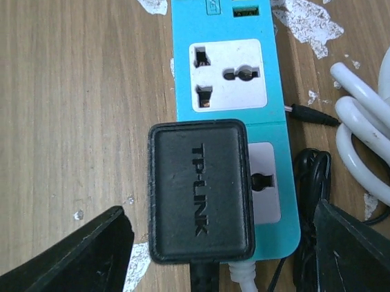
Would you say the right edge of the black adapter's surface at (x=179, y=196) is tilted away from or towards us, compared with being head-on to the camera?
Towards.

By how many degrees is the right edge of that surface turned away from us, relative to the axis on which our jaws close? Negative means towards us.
0

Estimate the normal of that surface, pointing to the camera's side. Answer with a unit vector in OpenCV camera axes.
[-0.10, -0.13, -0.99]

